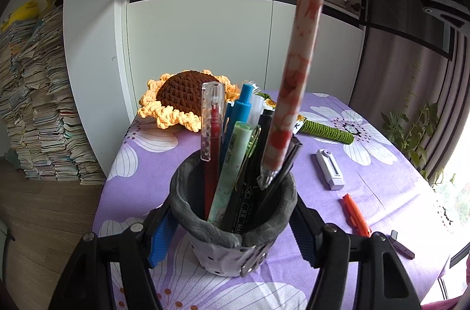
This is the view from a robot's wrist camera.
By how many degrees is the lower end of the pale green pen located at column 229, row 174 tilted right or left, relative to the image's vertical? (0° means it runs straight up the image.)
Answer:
Left by 18°
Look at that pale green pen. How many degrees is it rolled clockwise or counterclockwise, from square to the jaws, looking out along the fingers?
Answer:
Clockwise by 16°
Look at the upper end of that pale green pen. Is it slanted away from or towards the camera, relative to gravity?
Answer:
Away from the camera
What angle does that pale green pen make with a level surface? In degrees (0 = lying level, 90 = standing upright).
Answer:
67°
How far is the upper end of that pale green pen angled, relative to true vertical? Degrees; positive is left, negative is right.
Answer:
-15
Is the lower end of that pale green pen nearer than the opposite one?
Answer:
No
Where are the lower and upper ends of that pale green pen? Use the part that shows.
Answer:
column 212, row 225 and column 245, row 123
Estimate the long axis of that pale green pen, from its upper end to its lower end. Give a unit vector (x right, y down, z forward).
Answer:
[-0.29, 0.90, 0.33]
